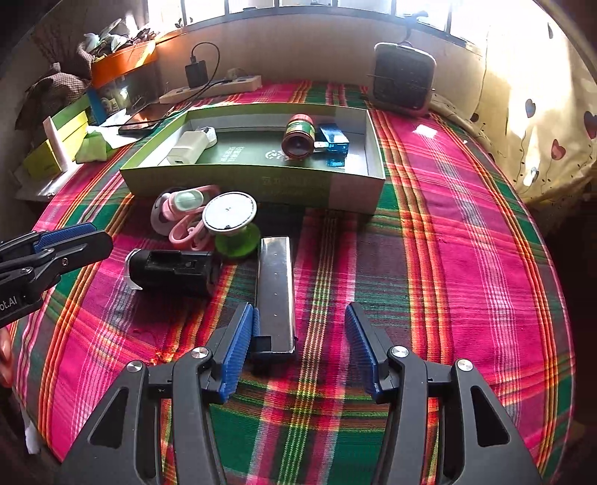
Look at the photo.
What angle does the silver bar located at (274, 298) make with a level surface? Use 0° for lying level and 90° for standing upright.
1°
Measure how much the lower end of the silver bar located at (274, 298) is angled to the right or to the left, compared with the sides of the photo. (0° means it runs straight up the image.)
2° to the right
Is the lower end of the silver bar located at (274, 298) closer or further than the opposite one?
Closer
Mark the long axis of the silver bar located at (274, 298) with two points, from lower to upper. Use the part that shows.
(276, 359) and (273, 237)
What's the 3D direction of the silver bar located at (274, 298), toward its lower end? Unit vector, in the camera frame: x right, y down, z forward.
x=0.07, y=0.78, z=-0.62
